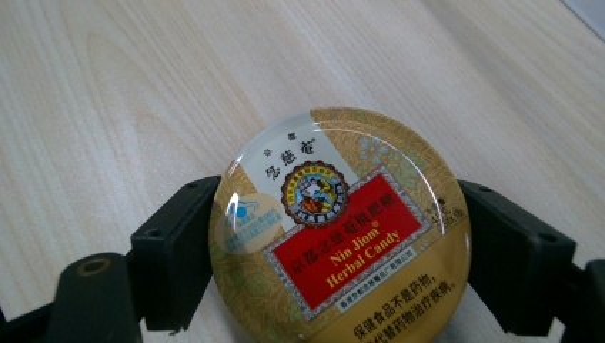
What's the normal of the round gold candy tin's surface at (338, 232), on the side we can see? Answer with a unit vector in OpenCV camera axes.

(-0.01, -0.23, -0.97)

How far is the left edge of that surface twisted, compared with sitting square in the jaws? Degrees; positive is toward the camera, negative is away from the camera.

-1

